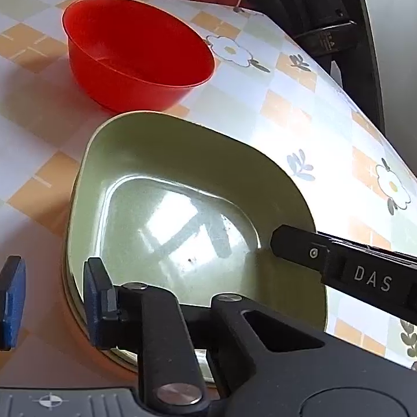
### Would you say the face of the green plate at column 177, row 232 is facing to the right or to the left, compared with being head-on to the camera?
to the right

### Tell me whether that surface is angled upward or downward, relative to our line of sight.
upward

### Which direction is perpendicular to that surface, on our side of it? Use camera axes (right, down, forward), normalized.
[0.51, -0.53, -0.68]

